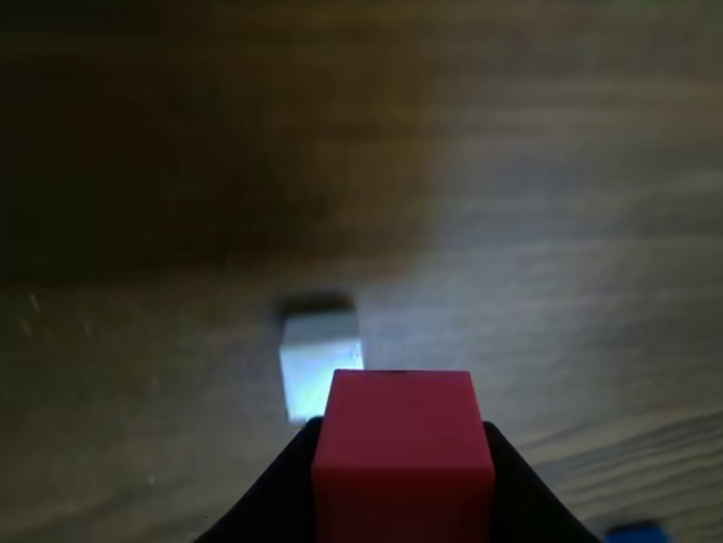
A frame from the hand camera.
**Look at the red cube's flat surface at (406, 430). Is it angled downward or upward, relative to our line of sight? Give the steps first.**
Normal (right, down, forward): [0.00, -0.92, -0.40]
Result: Up

